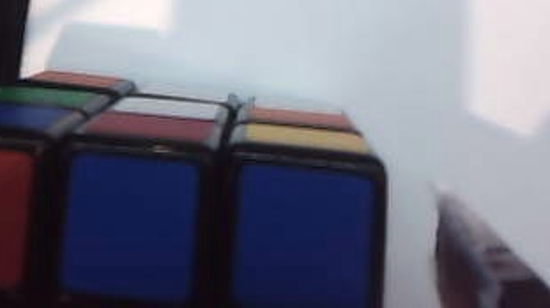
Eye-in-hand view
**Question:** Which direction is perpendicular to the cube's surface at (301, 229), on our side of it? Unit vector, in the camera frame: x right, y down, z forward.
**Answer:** x=-0.01, y=0.14, z=-0.99

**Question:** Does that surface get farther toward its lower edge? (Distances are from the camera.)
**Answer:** yep

